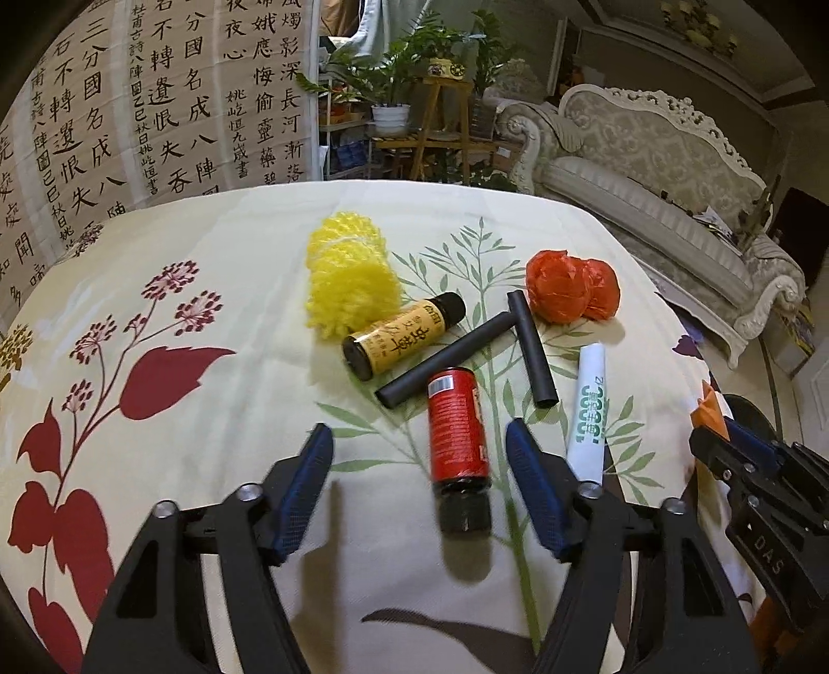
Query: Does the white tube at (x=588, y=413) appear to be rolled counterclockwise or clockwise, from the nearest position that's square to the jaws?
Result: CW
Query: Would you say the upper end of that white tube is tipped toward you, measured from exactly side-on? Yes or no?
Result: no
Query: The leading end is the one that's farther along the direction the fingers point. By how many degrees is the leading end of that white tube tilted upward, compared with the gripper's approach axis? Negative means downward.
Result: 43
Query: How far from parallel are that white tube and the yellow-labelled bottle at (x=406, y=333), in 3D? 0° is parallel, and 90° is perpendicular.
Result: 31 degrees
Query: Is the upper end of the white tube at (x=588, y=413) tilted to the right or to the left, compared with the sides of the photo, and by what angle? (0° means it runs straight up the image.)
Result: right by 5 degrees
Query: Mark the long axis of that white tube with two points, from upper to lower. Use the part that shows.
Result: (x=592, y=343) and (x=580, y=483)
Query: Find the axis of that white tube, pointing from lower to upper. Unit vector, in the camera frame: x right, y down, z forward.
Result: x=0.32, y=-0.79, z=0.52
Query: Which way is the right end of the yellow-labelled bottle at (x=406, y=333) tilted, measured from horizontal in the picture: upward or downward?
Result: up
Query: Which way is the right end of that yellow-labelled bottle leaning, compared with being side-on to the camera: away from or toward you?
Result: away
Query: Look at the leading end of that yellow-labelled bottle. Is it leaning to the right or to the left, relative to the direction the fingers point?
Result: right
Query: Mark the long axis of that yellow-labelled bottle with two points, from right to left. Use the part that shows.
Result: (x=463, y=300) and (x=349, y=367)
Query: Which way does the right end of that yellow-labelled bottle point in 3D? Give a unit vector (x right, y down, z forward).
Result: x=0.72, y=-0.44, z=0.54
